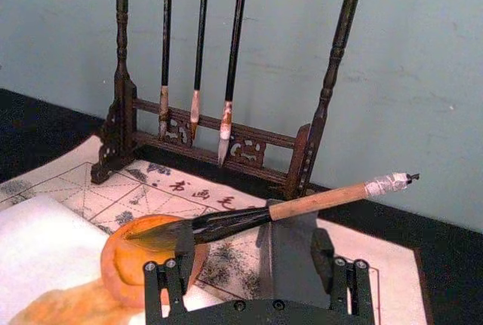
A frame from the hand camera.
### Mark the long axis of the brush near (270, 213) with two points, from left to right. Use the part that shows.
(126, 246) and (420, 177)

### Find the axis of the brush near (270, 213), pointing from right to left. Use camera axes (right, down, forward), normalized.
(-0.94, 0.26, 0.22)

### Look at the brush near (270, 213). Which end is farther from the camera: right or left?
Left

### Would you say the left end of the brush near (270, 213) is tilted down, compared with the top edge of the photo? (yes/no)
Yes

